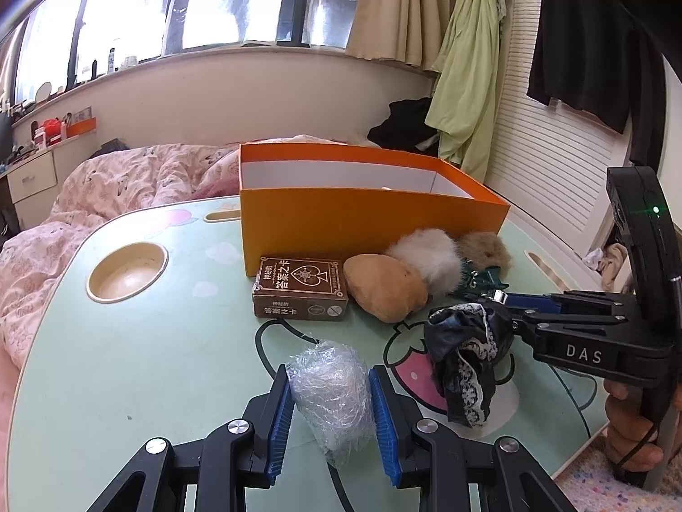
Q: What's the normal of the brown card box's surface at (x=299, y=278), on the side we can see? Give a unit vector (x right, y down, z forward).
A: x=0.18, y=-0.80, z=-0.58
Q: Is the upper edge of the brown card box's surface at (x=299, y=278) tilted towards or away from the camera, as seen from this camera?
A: away from the camera
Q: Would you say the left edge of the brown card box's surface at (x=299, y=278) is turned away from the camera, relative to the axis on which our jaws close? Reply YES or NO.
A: NO
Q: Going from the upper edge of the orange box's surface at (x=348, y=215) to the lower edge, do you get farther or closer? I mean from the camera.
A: farther
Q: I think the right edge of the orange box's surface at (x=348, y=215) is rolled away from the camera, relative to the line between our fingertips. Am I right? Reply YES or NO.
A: YES
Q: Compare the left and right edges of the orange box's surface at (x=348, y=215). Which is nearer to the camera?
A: the left edge
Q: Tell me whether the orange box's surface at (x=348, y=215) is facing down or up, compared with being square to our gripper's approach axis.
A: down
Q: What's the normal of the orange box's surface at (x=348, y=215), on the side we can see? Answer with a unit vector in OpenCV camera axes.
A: x=0.30, y=0.60, z=-0.74
